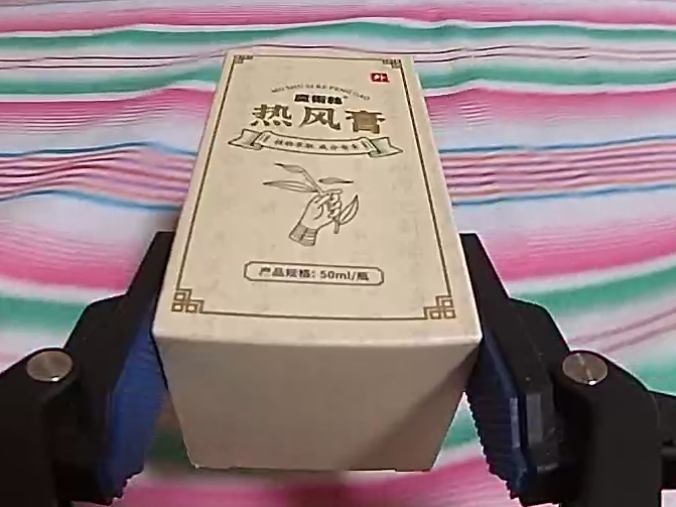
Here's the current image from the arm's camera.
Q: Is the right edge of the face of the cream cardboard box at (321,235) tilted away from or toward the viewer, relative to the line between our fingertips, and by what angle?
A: 1 degree away from the viewer.
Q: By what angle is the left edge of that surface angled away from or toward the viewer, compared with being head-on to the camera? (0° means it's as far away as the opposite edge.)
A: 2 degrees toward the viewer.
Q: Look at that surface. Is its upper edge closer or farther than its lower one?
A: Farther.
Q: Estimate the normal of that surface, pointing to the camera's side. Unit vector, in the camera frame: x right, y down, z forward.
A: [0.05, -0.64, -0.77]
